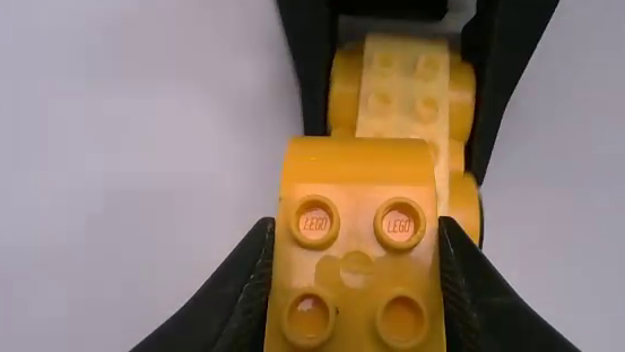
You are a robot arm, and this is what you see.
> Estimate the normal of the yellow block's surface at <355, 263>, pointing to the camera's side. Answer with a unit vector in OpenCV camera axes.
(-0.06, -0.25, -0.97)
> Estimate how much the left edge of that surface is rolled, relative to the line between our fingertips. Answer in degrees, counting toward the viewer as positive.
1
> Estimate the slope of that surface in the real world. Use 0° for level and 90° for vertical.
4°
